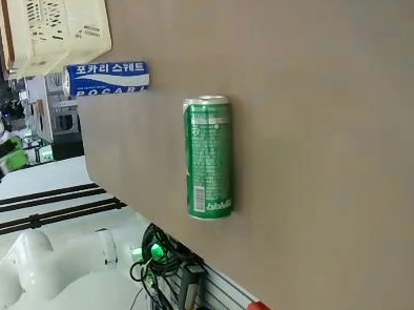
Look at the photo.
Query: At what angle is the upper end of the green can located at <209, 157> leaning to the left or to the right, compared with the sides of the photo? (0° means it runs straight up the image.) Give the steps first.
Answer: Ends: upper <208, 96>; lower <208, 218>
Result: 0°
